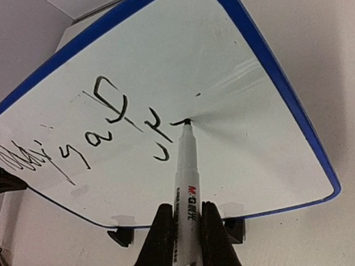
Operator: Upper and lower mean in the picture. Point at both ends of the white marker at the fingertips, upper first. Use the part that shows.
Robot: column 187, row 120 and column 188, row 265
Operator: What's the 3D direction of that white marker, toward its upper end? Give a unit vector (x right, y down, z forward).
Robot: [0.03, -0.52, 0.85]
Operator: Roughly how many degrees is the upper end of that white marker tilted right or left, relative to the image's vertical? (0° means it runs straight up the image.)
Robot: 0°
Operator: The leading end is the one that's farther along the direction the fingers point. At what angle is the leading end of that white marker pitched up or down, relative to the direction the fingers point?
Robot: 7° down
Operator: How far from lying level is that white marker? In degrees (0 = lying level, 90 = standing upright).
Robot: 29°
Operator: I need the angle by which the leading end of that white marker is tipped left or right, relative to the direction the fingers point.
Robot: 0°
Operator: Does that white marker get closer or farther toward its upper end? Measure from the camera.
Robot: farther
